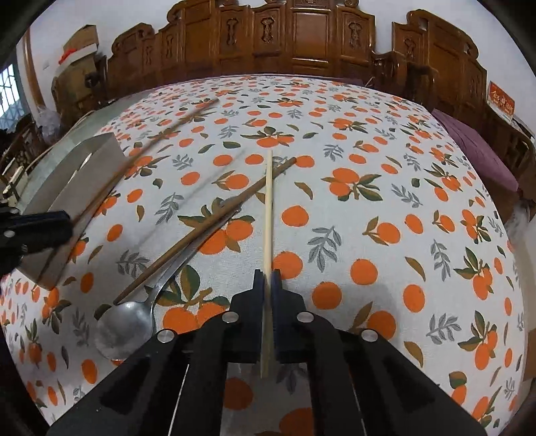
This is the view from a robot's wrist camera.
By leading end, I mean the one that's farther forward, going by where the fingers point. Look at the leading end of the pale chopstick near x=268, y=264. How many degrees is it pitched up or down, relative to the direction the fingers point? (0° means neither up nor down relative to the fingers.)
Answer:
Up by 40°
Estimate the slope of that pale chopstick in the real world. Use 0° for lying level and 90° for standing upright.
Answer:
2°
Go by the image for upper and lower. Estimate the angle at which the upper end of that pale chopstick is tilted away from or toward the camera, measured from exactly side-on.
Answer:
Away by 34°
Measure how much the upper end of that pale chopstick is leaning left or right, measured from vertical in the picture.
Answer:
Right by 1°
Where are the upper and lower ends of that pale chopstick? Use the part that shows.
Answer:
x=269, y=149 and x=266, y=378
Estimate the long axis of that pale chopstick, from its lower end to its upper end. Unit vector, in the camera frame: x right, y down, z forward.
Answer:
[0.01, -0.80, 0.61]
